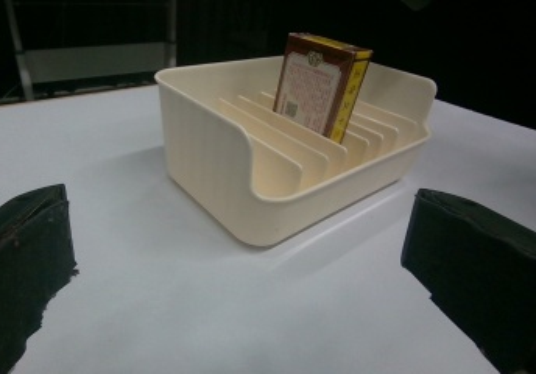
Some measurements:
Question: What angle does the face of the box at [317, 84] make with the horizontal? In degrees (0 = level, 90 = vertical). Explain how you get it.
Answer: Normal (right, down, forward): x=-0.65, y=0.30, z=-0.70
Up: x=0.17, y=-0.82, z=-0.55
Result: 88°.

